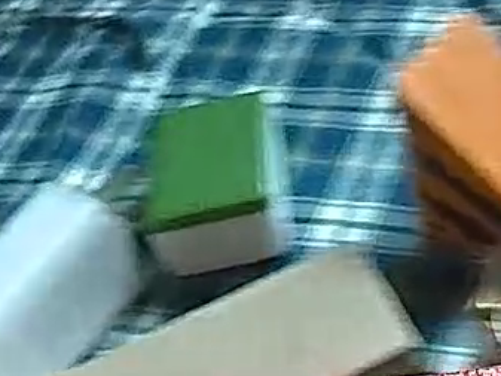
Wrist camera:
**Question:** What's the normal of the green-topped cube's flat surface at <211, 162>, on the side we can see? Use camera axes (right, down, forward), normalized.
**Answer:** [-0.26, -0.68, -0.68]

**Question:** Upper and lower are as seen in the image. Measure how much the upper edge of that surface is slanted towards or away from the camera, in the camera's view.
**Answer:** away by 47°

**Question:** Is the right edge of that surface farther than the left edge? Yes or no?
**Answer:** no

